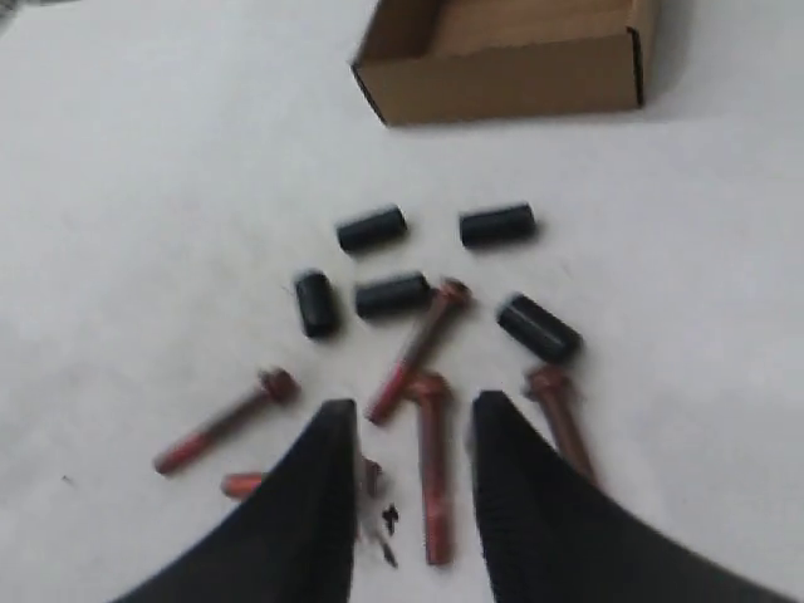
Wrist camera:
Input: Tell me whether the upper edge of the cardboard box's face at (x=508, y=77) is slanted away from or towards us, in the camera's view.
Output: Towards
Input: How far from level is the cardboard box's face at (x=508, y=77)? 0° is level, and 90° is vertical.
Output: 89°
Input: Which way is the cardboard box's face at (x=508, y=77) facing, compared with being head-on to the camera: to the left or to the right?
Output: Left
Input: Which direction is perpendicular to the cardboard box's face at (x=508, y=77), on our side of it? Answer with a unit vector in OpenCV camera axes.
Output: [-0.28, 0.85, -0.44]
